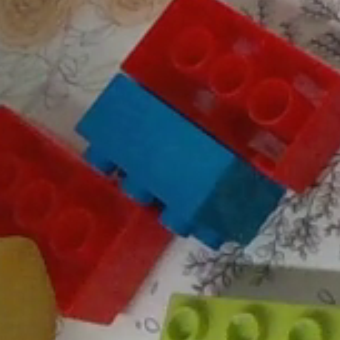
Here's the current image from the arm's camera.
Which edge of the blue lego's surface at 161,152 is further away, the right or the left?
the left edge
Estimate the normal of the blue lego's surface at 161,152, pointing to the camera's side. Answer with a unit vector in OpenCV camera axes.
[-0.55, -0.25, -0.80]
